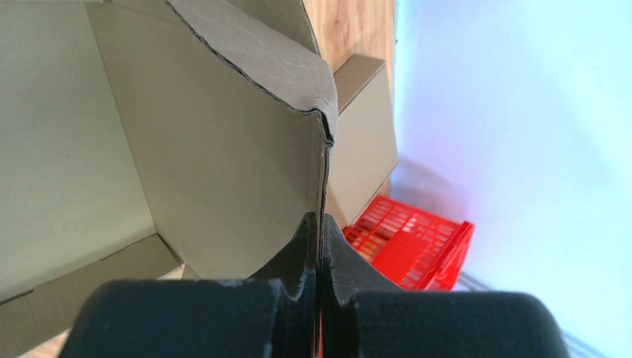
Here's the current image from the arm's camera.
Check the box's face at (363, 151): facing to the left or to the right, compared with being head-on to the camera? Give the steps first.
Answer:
Normal (right, down, forward): (0.72, 0.41, -0.56)
Result: right
